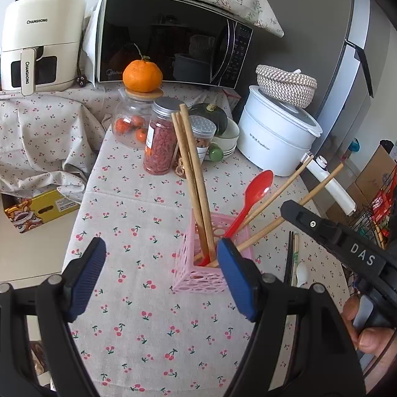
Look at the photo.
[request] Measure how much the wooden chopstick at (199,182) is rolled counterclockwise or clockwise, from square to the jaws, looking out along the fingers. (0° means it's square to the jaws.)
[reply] 14 deg counterclockwise
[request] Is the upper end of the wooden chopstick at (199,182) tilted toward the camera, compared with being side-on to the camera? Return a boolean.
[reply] true
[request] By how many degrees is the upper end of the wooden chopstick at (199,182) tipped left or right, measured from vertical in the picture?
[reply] 11 deg left
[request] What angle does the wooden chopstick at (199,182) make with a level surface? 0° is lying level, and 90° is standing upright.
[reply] 46 deg
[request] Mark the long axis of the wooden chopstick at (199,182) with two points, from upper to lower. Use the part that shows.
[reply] (181,104) and (213,261)
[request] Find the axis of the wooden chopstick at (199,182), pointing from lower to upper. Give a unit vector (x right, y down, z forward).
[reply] [-0.19, -0.95, -0.26]
